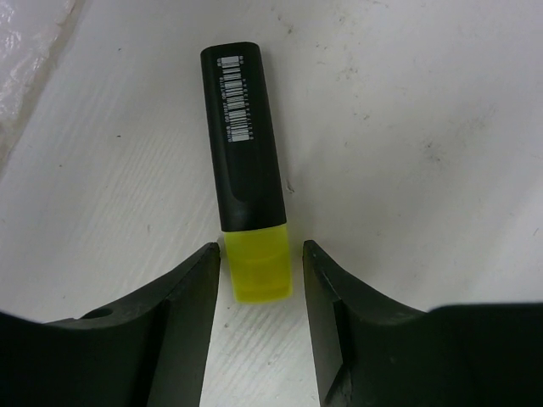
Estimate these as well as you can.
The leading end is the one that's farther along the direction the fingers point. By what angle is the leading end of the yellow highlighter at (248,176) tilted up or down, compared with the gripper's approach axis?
42° up.

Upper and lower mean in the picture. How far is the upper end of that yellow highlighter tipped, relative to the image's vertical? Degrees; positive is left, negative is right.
8

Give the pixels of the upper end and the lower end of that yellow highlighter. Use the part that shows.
(230,43) and (266,301)

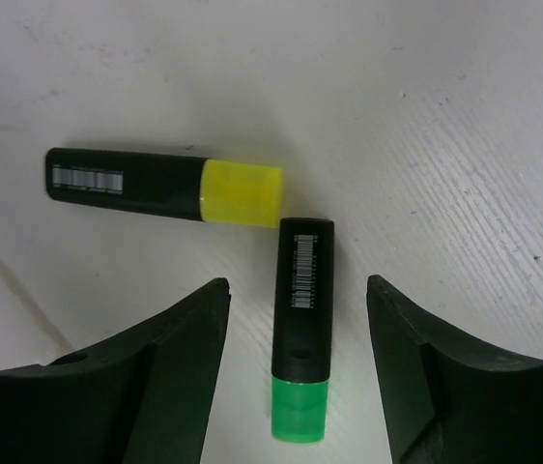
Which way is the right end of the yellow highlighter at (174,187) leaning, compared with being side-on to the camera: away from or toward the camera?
Toward.

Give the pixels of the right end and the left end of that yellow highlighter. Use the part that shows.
(281,202) and (44,168)

